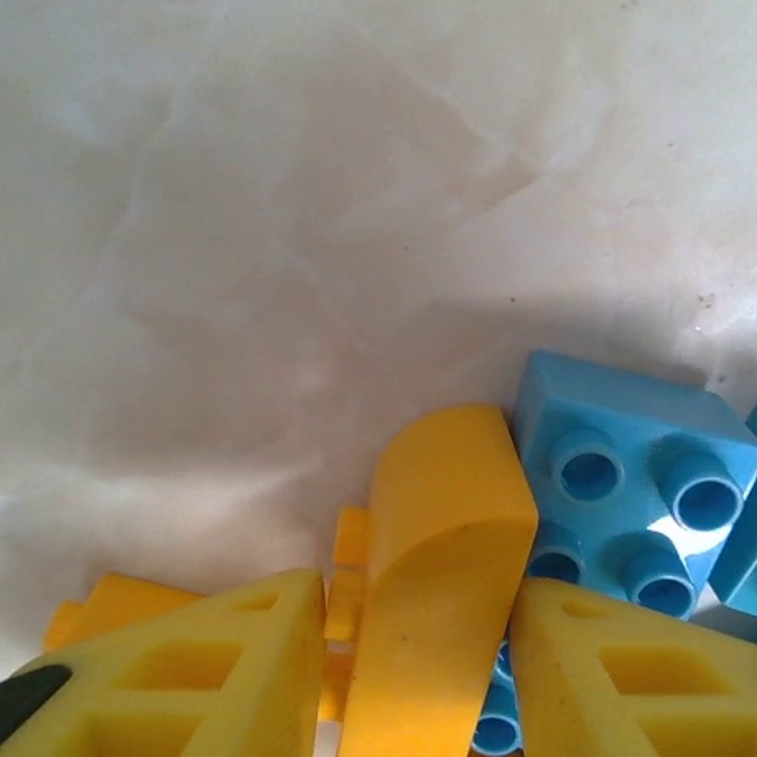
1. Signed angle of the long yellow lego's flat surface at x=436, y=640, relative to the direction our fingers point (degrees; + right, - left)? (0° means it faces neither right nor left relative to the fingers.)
3
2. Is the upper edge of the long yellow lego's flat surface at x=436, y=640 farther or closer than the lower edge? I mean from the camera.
closer
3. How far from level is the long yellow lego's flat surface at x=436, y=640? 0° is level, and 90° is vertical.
2°
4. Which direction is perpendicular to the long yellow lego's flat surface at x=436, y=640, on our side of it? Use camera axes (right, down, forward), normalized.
(-0.02, 0.39, -0.92)
